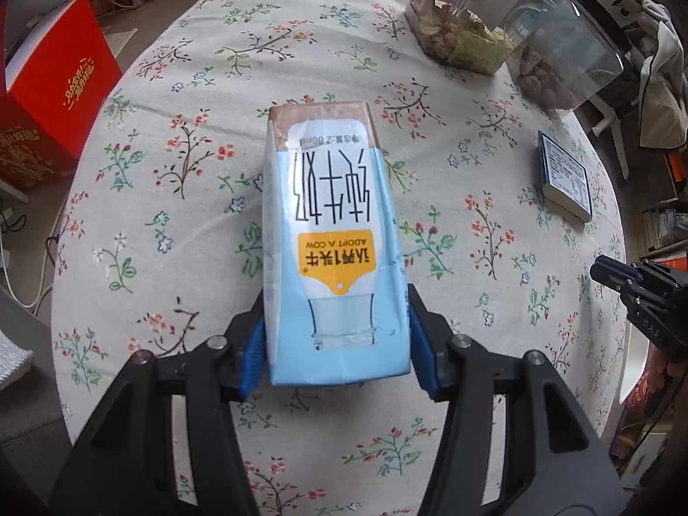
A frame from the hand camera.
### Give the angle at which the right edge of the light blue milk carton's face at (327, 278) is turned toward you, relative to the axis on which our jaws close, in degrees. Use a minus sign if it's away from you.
-3

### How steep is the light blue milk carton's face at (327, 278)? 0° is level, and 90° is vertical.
7°

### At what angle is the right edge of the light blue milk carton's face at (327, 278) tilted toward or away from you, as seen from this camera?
2° away

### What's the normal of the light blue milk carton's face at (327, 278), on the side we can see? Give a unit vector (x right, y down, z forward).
[0.09, -0.15, -0.99]

